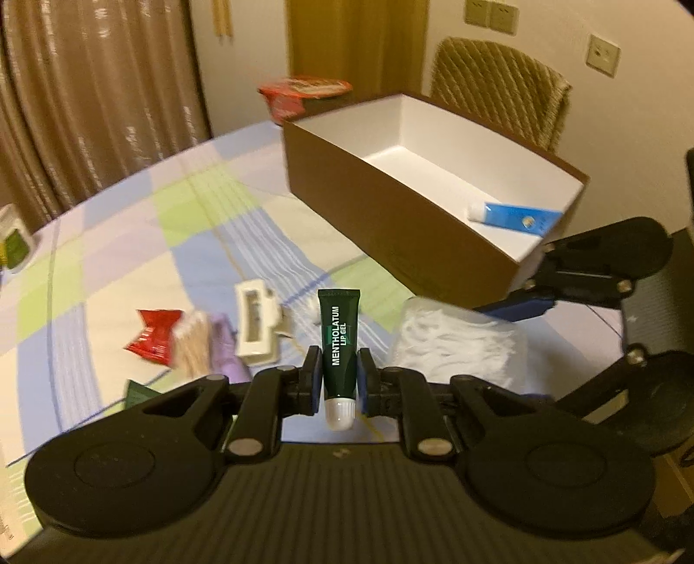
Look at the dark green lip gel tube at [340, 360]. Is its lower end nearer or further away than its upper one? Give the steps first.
Ends: lower [341, 430]; upper [338, 289]
Axis, upper to lower (right, down, forward): [0.03, 0.87, -0.50]
Result: Nearer.
